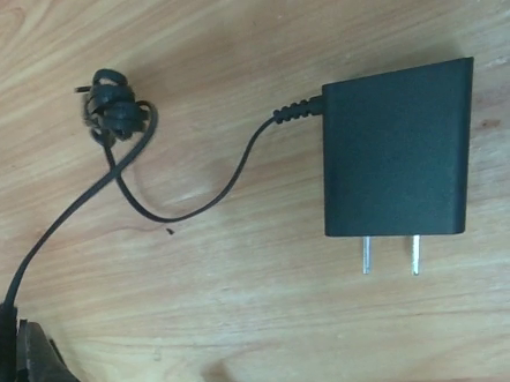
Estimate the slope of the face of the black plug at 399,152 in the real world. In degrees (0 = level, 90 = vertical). 1°
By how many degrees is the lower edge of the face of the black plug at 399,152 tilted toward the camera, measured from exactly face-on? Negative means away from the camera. -5
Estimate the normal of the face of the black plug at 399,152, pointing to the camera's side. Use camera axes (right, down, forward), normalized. (-0.20, 0.15, -0.97)
